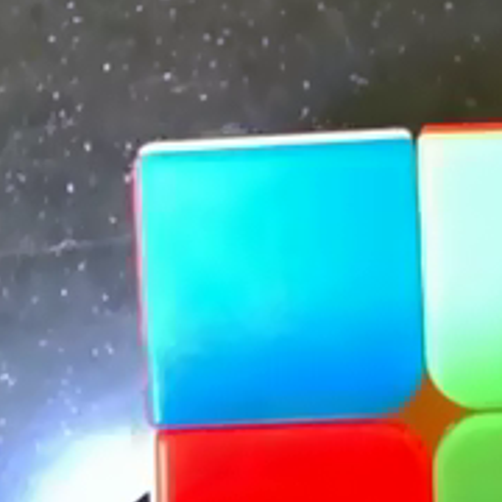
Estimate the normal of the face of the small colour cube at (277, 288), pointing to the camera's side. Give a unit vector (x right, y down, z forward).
x=-0.23, y=-0.02, z=-0.97
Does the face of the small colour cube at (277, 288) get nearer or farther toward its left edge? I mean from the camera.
Farther
